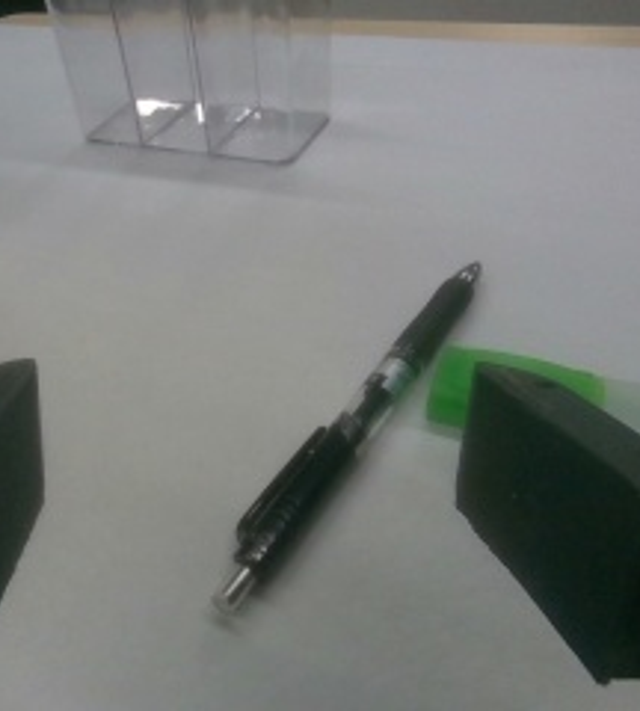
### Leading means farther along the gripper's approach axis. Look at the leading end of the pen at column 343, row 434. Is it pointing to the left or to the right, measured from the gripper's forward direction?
right

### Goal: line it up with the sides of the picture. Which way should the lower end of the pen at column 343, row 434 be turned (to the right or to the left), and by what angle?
turn it right by 39 degrees

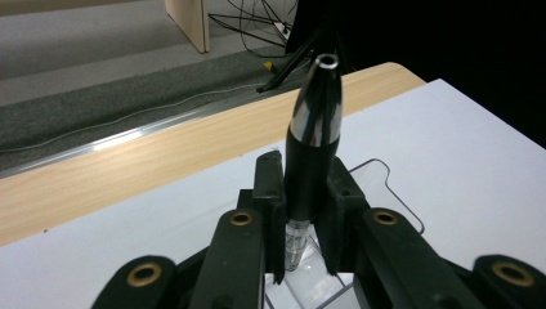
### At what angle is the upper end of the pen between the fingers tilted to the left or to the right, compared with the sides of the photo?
right by 10 degrees

